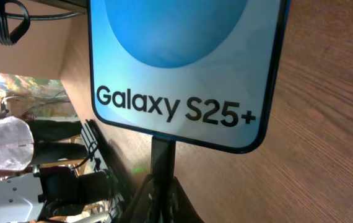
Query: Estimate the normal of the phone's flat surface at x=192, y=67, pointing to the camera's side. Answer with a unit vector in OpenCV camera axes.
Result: (-0.36, 0.21, -0.91)
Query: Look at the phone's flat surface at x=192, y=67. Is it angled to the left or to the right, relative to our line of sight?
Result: Left
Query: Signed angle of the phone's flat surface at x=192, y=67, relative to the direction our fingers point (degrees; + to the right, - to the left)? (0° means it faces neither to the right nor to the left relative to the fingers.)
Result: -24
